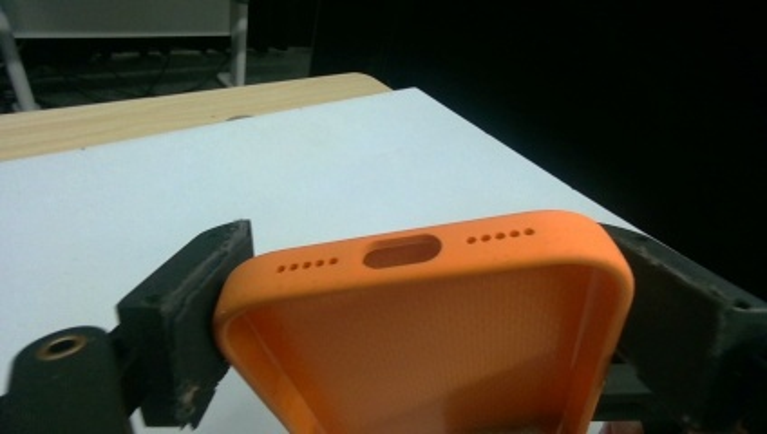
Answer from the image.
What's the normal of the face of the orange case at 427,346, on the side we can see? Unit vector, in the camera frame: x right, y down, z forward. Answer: [0.00, 0.64, -0.77]
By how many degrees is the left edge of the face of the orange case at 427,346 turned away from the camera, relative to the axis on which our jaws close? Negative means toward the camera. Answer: 0
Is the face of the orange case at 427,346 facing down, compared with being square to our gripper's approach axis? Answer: yes
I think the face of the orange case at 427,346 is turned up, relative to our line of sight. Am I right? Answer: no
